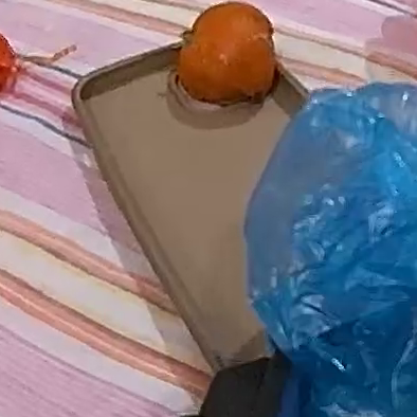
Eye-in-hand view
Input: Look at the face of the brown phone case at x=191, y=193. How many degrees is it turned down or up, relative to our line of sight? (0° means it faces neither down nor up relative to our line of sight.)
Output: 43 degrees up
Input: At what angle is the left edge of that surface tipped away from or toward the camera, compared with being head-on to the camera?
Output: 6 degrees away
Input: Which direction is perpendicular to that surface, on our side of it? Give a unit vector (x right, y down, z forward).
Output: x=-0.06, y=-0.67, z=-0.74
